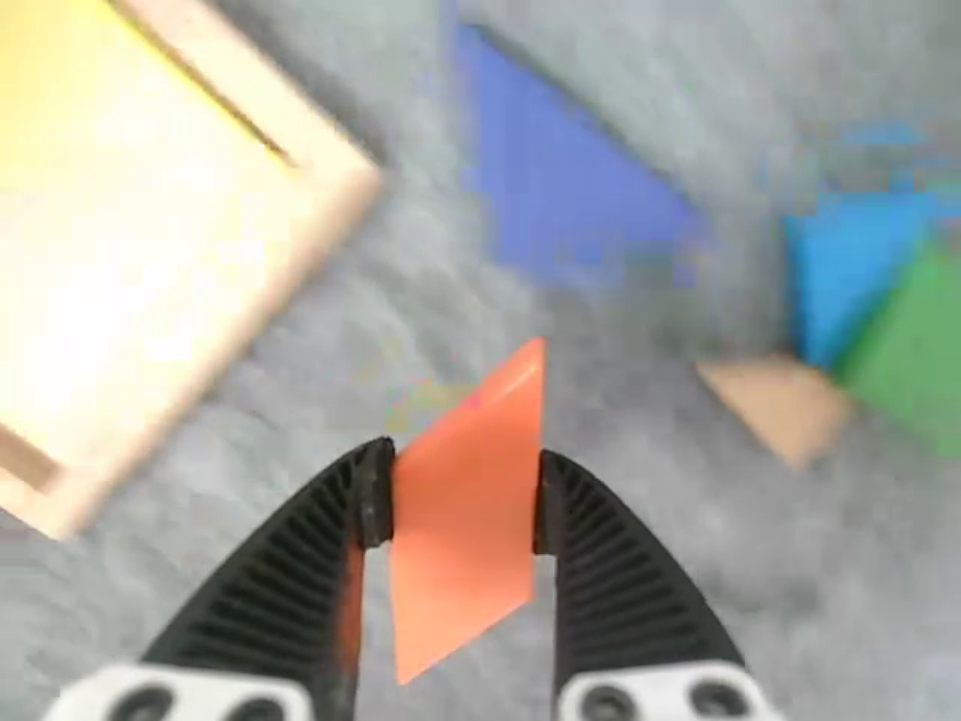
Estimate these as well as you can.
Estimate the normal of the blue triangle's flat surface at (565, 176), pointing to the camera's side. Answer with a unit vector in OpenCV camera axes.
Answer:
x=0.02, y=0.37, z=-0.93
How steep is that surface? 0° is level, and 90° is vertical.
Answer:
1°
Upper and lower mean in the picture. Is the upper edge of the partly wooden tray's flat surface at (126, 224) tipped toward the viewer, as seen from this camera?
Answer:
Yes
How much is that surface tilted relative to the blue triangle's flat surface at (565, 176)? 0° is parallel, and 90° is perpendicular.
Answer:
2°
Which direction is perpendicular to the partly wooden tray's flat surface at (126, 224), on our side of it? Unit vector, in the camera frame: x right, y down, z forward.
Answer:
x=0.03, y=0.39, z=-0.92
